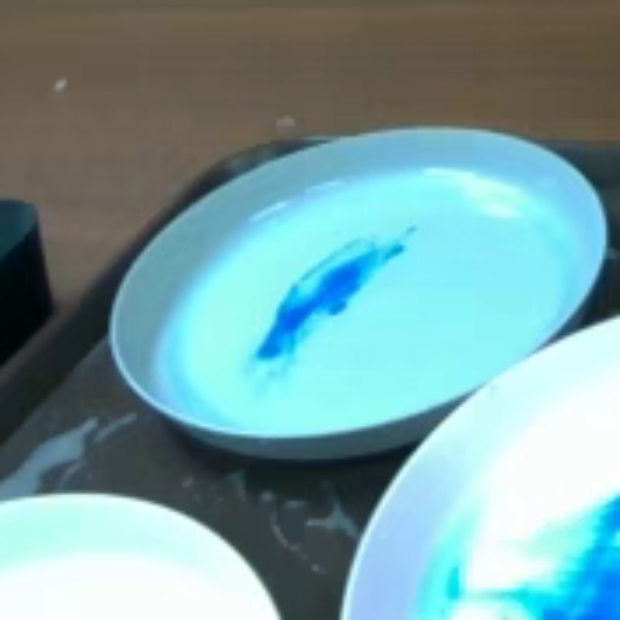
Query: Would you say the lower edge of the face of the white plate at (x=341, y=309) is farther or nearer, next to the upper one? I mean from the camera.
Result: Nearer.
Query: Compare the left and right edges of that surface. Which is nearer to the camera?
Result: The right edge.
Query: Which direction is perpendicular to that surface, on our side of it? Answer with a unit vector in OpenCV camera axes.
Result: [-0.25, -0.77, -0.59]
